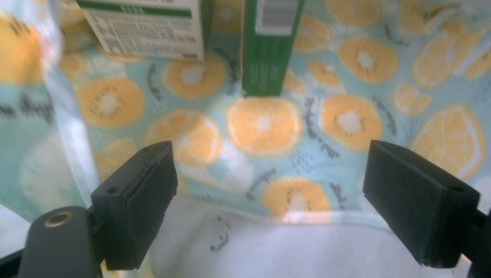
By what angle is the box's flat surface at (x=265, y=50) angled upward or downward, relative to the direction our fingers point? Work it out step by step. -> Normal (right, down, forward): x=-0.01, y=0.85, z=-0.52
Fingers: x=0.00, y=-0.30, z=0.95
Result: down by 41°
